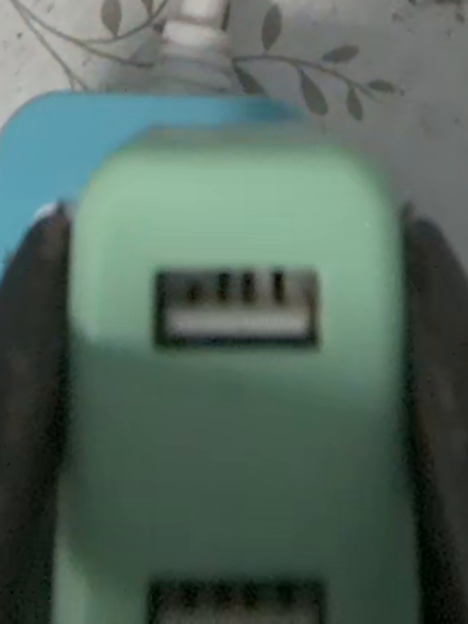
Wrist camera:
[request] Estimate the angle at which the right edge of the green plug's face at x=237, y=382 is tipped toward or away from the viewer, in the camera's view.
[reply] 1 degree toward the viewer
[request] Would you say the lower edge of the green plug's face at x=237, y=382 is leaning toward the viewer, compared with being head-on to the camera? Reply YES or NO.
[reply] NO
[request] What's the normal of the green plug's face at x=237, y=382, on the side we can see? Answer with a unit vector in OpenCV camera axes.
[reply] (-0.02, 0.18, -0.98)
